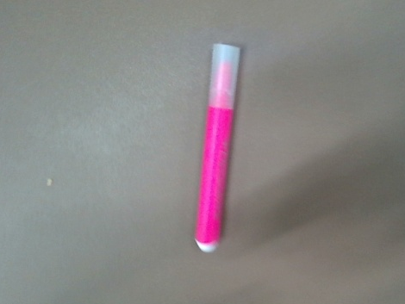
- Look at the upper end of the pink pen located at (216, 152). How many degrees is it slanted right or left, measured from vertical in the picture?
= right by 6 deg
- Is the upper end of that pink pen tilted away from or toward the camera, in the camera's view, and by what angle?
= toward by 10 deg
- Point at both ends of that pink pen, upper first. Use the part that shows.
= (228, 45) and (205, 251)
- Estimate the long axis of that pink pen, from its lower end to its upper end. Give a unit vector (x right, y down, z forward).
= (0.11, -0.98, -0.16)
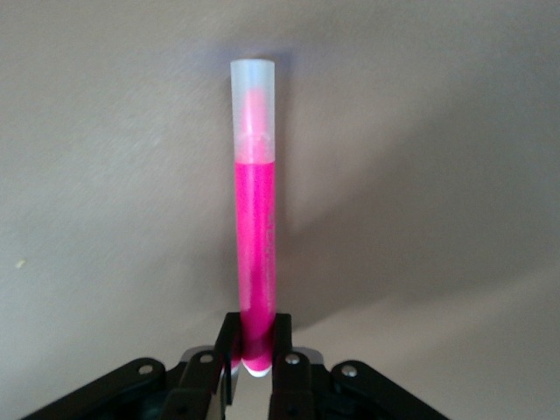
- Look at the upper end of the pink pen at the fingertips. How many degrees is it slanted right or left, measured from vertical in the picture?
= left by 1 deg
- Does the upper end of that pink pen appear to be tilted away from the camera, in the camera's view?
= no
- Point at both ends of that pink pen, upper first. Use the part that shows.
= (252, 59) and (260, 375)
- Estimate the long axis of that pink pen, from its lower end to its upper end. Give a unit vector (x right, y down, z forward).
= (0.00, -0.96, -0.26)
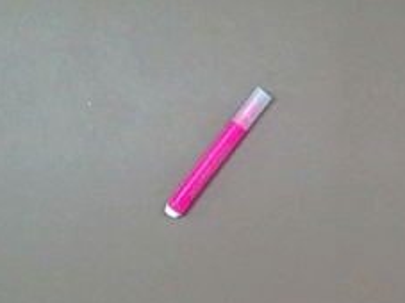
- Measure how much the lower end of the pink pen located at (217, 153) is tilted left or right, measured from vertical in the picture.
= left by 38 deg
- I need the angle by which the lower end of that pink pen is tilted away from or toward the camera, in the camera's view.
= away by 3 deg
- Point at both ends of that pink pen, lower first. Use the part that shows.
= (169, 216) and (265, 91)
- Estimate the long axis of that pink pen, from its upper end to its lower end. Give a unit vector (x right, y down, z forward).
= (-0.61, 0.79, 0.05)
